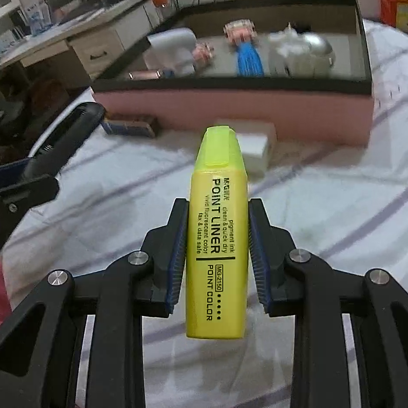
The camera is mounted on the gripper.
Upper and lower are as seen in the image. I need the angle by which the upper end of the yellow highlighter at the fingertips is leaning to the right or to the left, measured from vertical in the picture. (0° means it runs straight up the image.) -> To the right by 2 deg
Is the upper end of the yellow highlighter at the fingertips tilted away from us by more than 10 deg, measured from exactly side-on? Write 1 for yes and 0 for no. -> 1
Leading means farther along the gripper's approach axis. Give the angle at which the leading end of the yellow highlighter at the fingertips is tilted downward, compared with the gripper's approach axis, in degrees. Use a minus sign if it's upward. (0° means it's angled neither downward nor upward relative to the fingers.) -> -38
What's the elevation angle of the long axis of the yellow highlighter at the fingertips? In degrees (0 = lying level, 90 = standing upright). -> 11 deg
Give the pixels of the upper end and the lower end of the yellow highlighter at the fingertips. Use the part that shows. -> column 221, row 126 and column 213, row 338
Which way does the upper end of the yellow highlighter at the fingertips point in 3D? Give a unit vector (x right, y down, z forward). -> [0.06, -0.92, 0.39]
